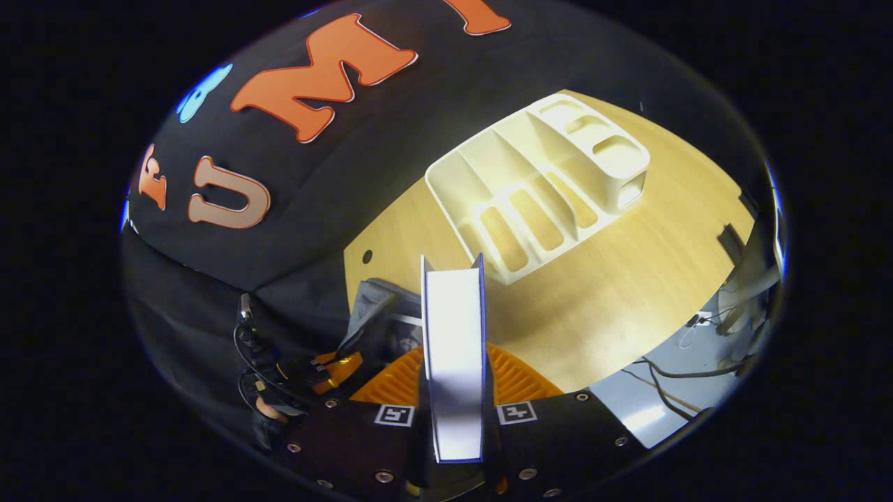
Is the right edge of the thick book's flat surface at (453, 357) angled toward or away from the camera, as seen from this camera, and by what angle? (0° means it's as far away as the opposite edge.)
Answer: toward the camera by 2 degrees
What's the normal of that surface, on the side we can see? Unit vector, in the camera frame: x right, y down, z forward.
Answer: [-0.05, -0.32, -0.94]
